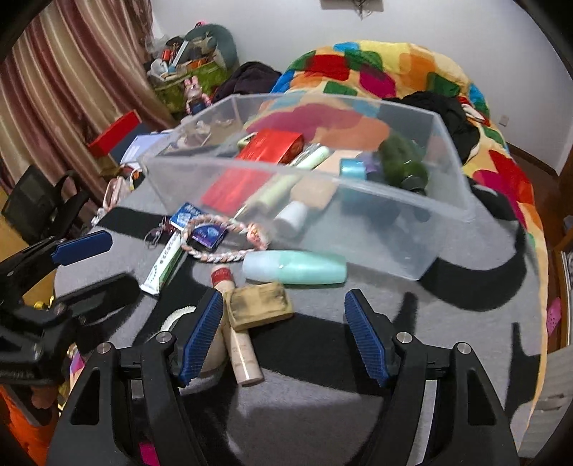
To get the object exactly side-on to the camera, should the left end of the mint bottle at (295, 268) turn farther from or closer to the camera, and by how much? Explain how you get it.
Ends: left (242, 264); right (347, 270)
Axis, right to left (right, down, forward): (-0.98, -0.03, 0.19)
Result: turn it 9 degrees closer to the camera
